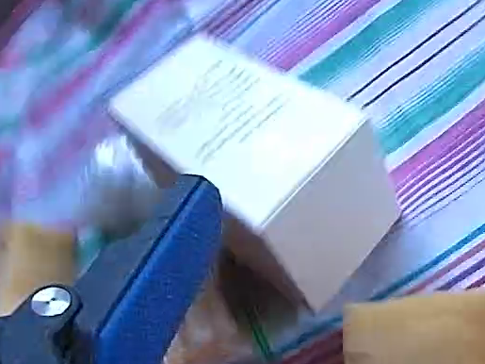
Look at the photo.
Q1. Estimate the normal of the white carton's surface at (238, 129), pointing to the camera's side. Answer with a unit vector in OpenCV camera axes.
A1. (-0.35, -0.64, -0.69)

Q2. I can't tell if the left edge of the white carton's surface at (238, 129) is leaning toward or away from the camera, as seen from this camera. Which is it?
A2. Away from the camera

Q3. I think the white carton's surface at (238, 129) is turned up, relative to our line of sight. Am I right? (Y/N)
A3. Y

